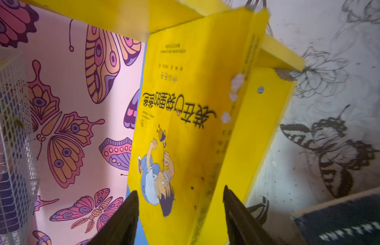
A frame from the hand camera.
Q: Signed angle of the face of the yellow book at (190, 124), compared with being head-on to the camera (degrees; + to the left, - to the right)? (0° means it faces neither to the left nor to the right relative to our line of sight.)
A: 49
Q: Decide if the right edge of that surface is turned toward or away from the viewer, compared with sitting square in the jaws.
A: toward the viewer
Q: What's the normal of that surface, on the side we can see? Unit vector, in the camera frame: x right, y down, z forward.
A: (-0.76, -0.02, -0.65)
